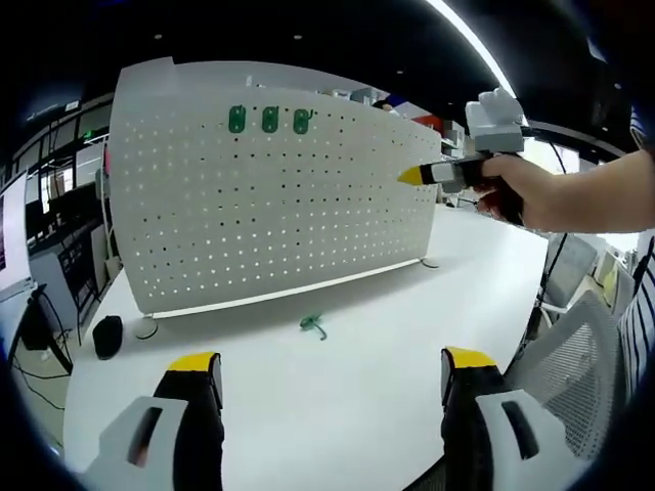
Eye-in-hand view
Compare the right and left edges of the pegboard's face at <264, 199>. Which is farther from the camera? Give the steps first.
Normal (right, down, forward): x=0.47, y=0.33, z=-0.82
Result: The right edge

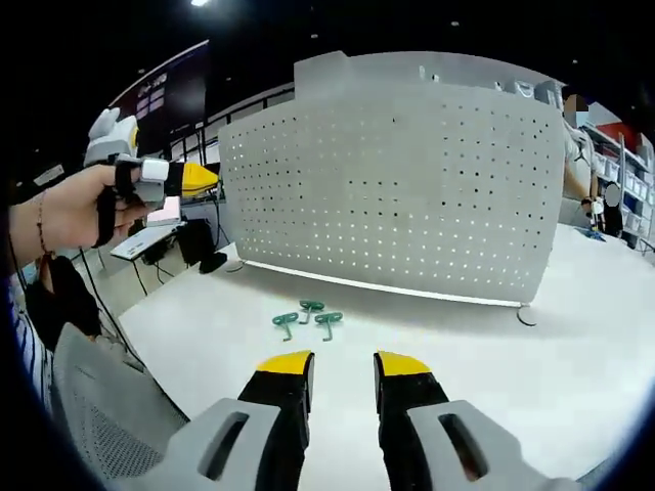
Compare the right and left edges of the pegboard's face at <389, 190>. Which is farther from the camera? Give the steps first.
Normal (right, down, forward): x=-0.45, y=0.38, z=-0.81
Result: The left edge

